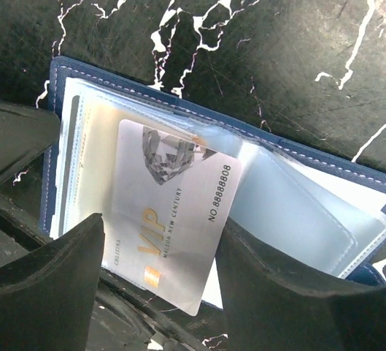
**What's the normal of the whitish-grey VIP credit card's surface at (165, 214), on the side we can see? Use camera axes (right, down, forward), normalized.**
[-0.27, 0.40, -0.87]

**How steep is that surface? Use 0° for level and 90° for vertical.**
7°

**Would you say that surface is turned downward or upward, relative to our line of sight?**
downward

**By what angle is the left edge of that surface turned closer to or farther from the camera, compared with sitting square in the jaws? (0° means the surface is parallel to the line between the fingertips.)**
22° farther from the camera

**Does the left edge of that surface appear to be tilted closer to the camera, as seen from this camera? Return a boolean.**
false

